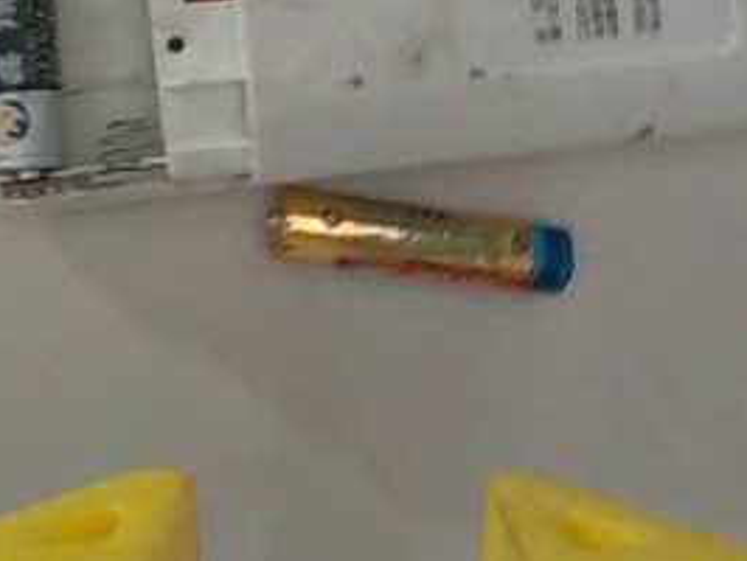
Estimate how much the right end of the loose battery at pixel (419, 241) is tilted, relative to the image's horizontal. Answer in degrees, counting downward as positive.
7
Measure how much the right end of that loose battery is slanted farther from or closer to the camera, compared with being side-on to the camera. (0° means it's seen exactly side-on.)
19° farther
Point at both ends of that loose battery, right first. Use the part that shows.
(575, 261) and (267, 222)
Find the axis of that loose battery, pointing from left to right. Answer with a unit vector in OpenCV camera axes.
[0.95, 0.11, 0.29]
